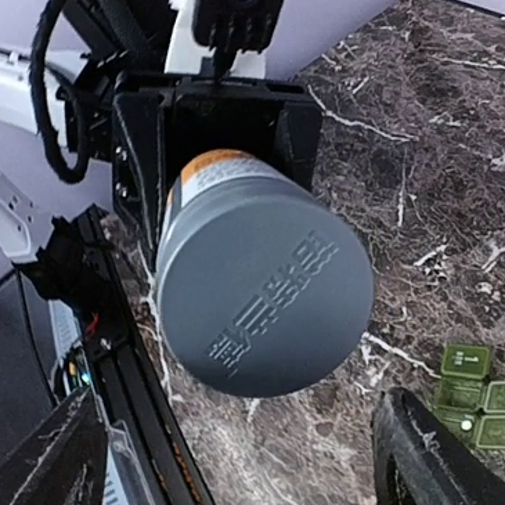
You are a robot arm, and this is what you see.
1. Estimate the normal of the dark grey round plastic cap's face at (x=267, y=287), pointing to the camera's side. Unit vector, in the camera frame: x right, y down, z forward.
x=0.16, y=0.30, z=-0.94
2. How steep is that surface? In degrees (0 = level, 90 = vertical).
63 degrees.
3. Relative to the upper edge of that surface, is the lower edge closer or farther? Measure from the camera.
Farther.
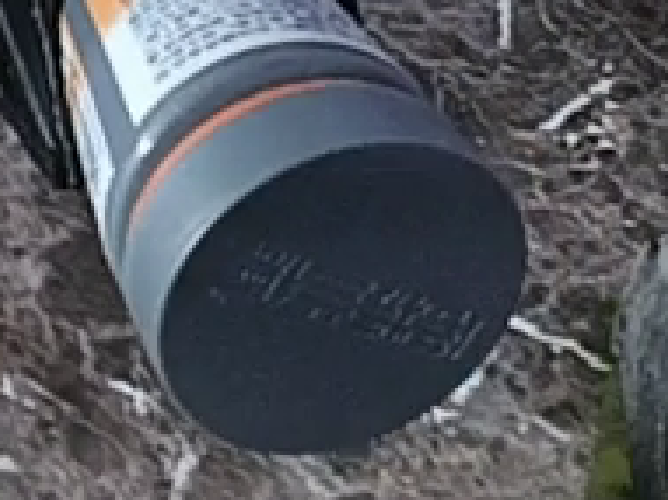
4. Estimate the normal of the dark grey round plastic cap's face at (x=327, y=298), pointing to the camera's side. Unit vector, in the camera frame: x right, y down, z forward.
x=0.34, y=0.56, z=-0.76
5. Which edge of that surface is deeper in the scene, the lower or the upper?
Lower.
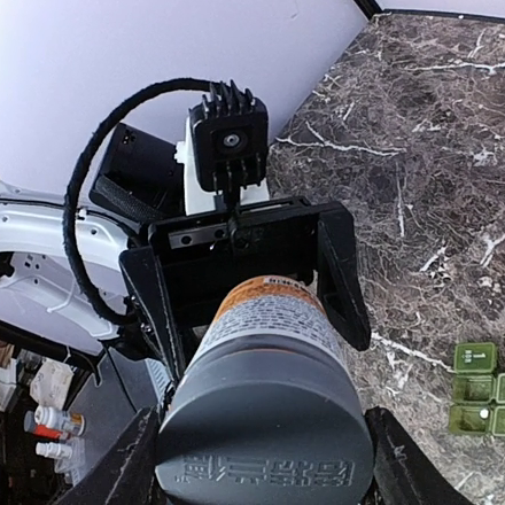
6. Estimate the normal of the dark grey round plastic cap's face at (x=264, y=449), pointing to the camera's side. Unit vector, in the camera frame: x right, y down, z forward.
x=-0.06, y=0.12, z=-0.99
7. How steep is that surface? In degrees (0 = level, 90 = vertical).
52 degrees.
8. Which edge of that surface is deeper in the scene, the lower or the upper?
Lower.
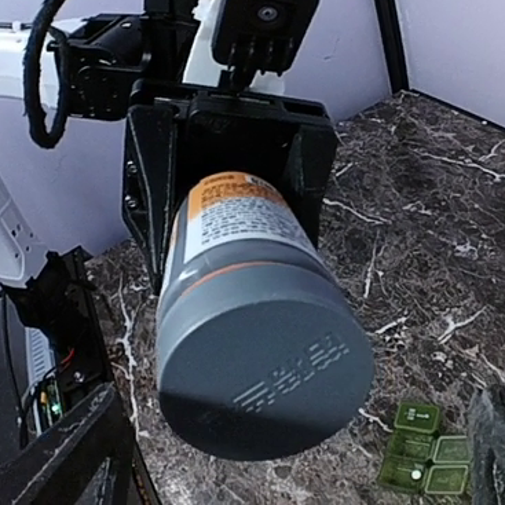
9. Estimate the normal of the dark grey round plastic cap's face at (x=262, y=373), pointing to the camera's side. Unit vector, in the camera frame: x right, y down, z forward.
x=0.13, y=0.42, z=-0.90
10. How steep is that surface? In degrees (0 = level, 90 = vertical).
75 degrees.
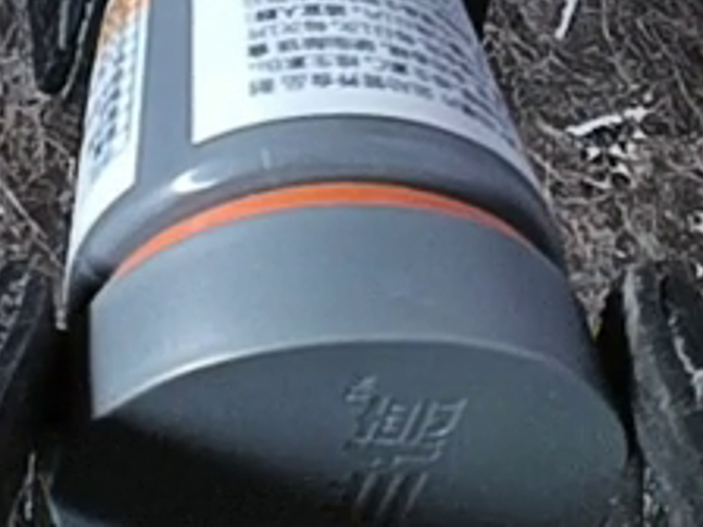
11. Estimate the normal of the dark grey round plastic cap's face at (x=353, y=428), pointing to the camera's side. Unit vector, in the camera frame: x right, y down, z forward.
x=0.10, y=0.67, z=-0.73
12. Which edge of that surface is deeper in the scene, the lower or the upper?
Lower.
